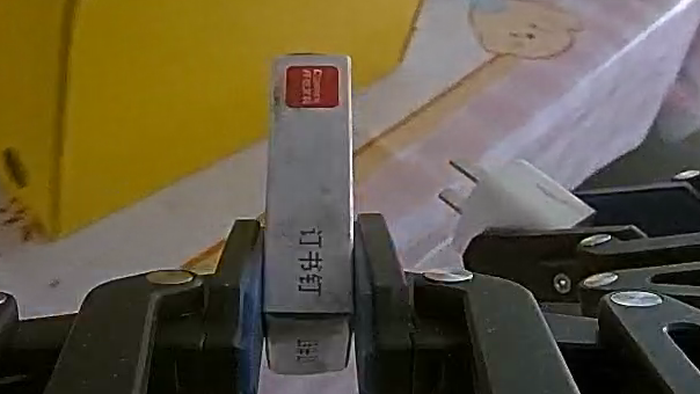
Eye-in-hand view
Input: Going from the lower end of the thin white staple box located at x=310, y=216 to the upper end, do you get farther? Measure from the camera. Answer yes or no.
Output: yes
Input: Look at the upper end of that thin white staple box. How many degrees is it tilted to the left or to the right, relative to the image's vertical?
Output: 2° right
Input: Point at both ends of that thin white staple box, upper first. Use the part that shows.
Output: x=316, y=55 and x=304, y=376
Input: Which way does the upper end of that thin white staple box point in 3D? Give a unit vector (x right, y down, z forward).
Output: (0.00, -0.84, 0.55)
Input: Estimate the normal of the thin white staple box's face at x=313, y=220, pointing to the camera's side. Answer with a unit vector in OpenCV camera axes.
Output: (0.04, -0.57, -0.82)
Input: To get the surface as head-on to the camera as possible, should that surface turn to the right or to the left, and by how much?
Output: turn it 1° left
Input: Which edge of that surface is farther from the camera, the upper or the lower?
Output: upper
